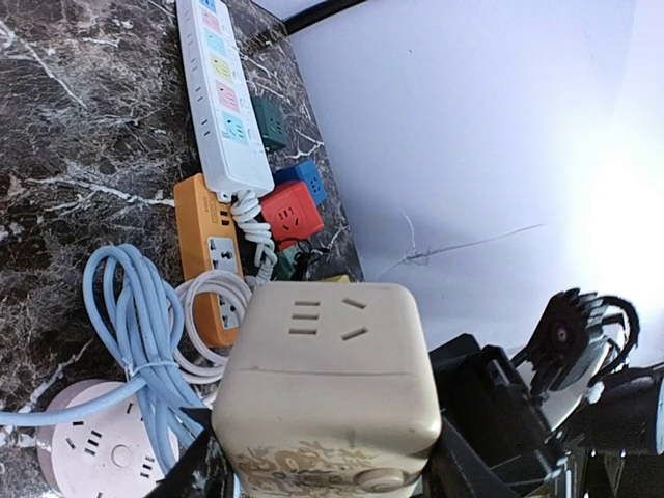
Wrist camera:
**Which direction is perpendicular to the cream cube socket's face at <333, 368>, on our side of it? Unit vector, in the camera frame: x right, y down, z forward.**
(0.01, -0.86, -0.50)

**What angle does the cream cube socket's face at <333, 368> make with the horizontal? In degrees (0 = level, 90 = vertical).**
66°

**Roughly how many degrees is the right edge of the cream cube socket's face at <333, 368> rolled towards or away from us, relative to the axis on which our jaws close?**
away by 1°

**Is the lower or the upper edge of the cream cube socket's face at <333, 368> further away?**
upper

